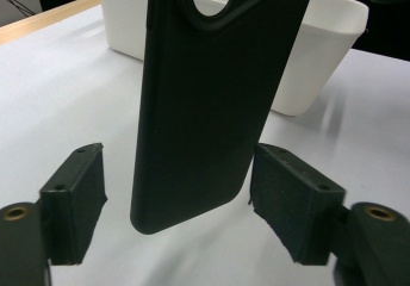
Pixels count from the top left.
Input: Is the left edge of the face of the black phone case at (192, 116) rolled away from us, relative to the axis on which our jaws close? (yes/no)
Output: No.
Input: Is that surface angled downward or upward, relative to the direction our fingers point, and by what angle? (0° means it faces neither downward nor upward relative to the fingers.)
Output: Down by 13°.
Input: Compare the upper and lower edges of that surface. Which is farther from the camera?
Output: Lower.
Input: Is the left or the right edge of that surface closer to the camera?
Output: Left.
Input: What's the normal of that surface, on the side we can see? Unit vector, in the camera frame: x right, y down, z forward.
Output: x=0.62, y=0.44, z=-0.64
